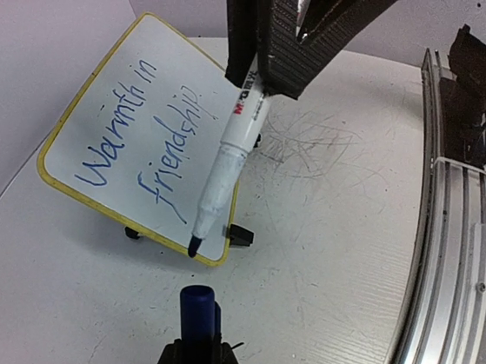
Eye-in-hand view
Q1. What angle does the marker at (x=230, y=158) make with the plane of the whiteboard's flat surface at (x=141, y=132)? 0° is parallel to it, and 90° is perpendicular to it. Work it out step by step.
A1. Ends: upper (x=269, y=60); lower (x=189, y=256)
Axis, lower to upper (right, down, forward): (0.39, -0.92, -0.05)
Other normal: (0.76, -0.31, -0.57)
Result: 37 degrees

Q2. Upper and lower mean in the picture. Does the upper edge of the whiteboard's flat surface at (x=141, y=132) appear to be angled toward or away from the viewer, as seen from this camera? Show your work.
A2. Normal (right, down, forward): (0.76, -0.31, -0.57)
Result: Away from the viewer

